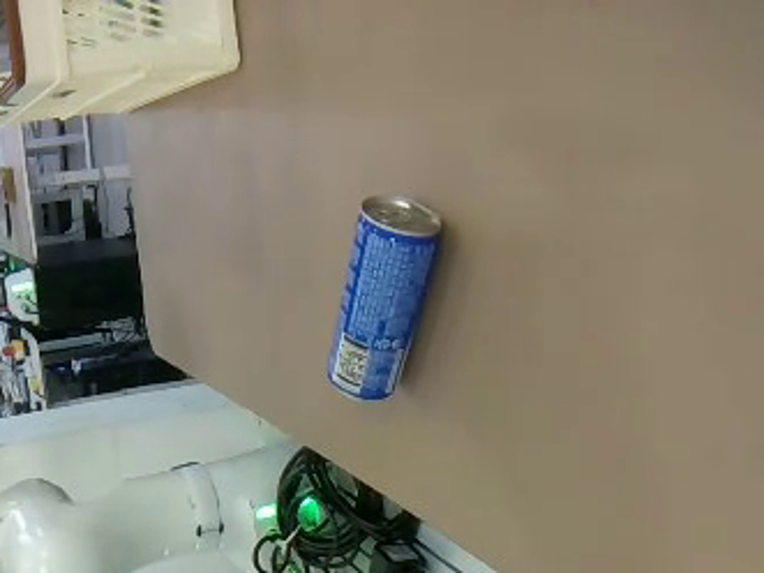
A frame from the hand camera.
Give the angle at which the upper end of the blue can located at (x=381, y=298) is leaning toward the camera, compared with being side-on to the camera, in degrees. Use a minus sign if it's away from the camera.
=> 29
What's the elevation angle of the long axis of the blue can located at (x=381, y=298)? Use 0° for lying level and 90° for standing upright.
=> 1°
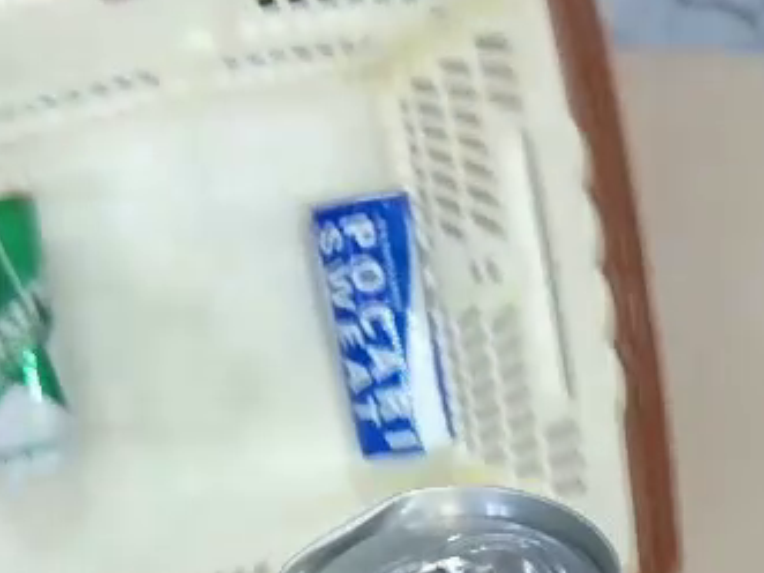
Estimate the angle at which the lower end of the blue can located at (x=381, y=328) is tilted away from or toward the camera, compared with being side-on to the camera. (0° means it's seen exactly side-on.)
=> 3° away from the camera
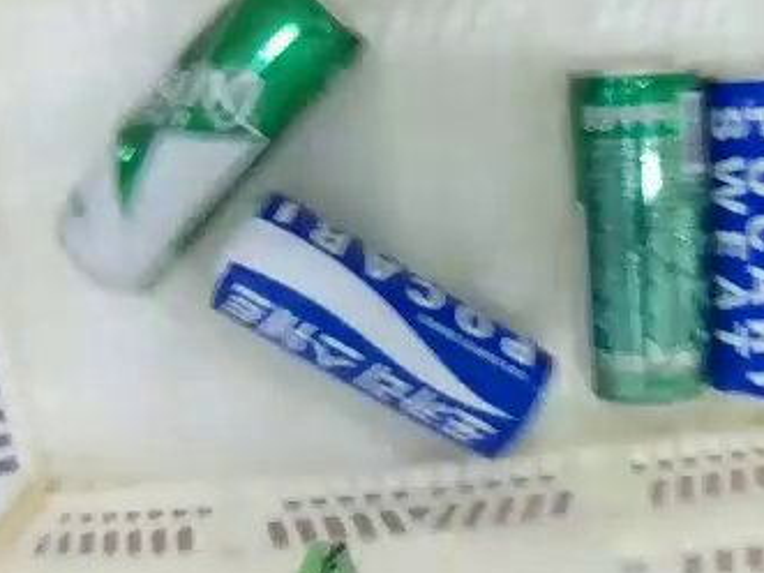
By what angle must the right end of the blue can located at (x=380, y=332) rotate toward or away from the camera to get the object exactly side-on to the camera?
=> Turn it 7° toward the camera
